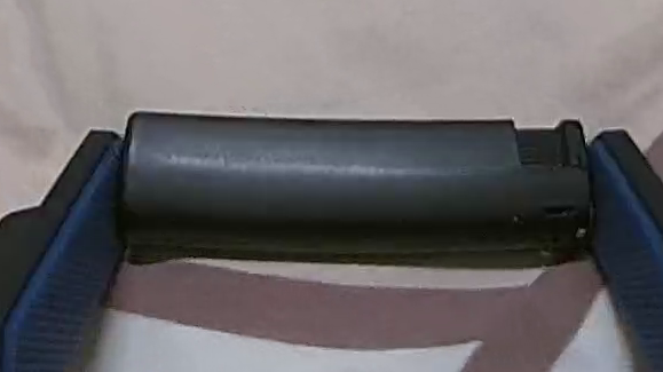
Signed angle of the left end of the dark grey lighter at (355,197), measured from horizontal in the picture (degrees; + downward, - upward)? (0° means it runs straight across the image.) -3
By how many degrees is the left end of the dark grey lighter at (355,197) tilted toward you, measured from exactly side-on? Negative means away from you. 3
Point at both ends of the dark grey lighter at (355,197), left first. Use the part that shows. (119,177) and (591,199)
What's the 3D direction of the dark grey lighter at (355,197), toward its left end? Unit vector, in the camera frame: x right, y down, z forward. [-1.00, -0.05, -0.02]
